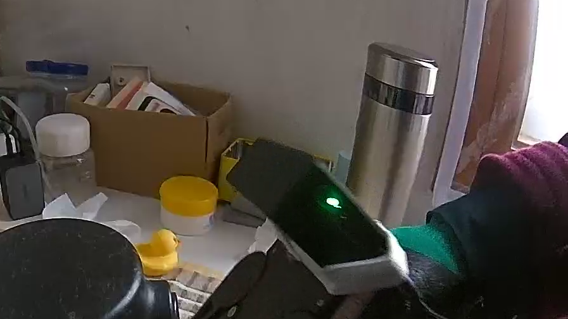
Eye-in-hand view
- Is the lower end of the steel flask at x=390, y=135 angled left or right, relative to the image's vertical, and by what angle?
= left by 9°
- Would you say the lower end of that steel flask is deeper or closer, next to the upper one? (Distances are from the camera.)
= deeper
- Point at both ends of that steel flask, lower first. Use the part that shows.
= x=373, y=221 and x=400, y=48
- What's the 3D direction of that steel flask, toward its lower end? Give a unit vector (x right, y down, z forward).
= (-0.10, 0.90, 0.42)
